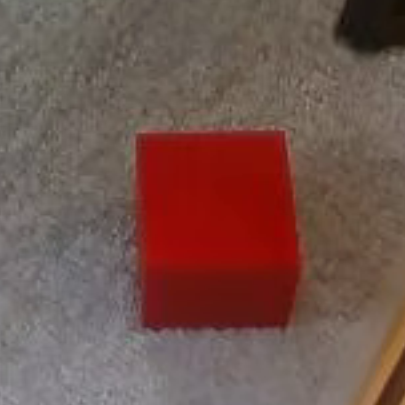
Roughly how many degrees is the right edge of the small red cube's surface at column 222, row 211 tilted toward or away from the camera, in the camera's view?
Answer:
away by 4 degrees
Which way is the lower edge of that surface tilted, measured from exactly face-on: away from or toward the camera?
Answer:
toward
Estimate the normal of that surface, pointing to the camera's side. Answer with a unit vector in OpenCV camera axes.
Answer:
(0.06, -0.42, -0.91)
